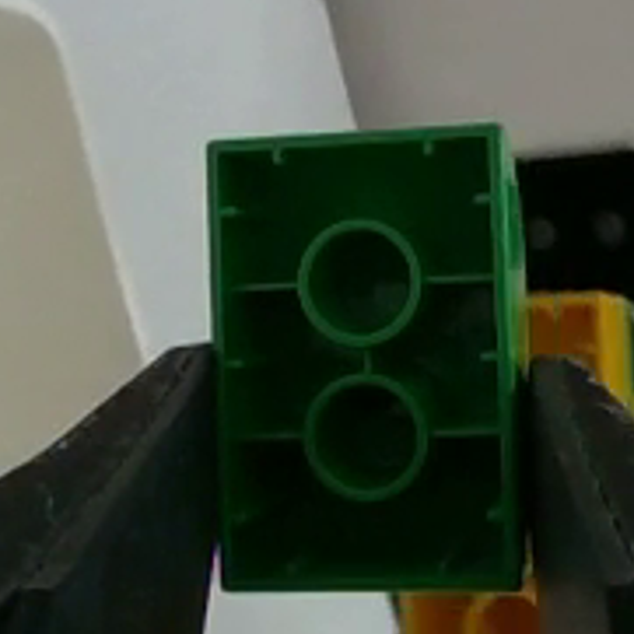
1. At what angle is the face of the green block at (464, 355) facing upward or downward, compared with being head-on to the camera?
3° upward
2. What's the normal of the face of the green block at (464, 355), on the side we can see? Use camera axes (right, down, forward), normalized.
x=-0.21, y=-0.07, z=-0.98
